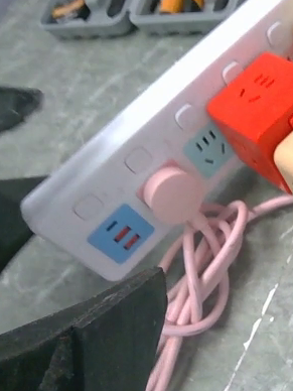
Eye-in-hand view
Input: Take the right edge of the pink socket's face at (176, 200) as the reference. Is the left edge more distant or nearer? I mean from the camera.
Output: Nearer
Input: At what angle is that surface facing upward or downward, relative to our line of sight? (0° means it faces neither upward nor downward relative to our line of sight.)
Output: Down by 25 degrees
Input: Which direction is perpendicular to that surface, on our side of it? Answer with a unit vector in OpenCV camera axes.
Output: [0.33, 0.38, -0.87]
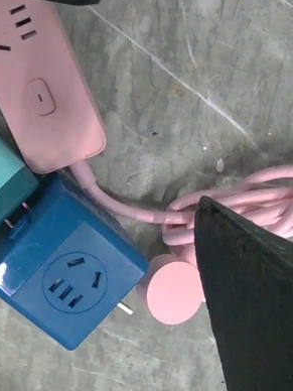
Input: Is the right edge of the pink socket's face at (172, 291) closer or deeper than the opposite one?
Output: Deeper
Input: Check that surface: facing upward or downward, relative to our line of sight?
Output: Down
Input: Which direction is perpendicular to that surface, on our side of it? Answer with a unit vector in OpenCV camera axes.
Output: [0.41, 0.22, -0.89]
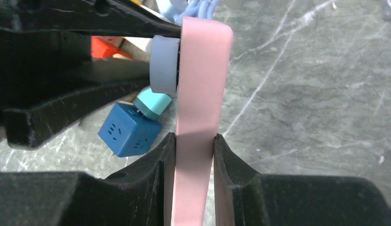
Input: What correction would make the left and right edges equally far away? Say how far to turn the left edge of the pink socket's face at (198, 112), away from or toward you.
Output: Turn it away from me by 4 degrees
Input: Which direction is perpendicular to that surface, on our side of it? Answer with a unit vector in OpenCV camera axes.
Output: [0.06, 0.44, -0.90]
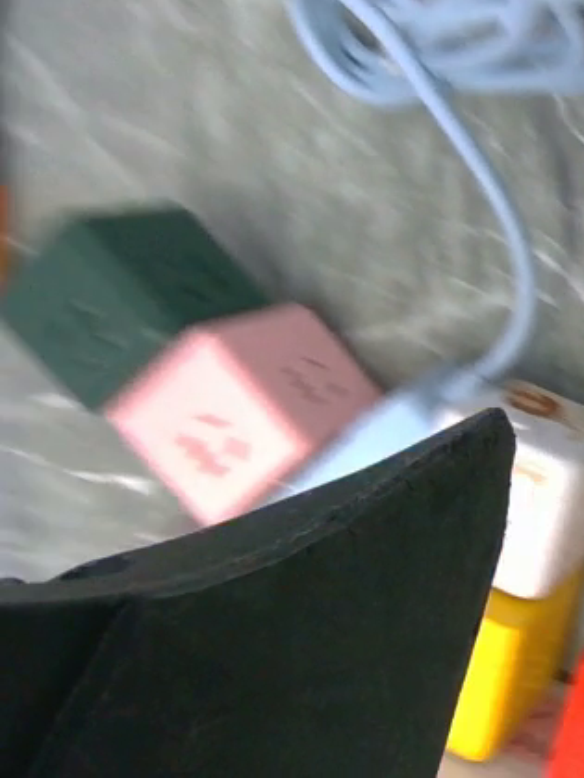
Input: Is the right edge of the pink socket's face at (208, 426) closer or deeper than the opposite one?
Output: Closer
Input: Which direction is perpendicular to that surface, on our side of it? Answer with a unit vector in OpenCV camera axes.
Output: [-0.57, 0.21, -0.80]
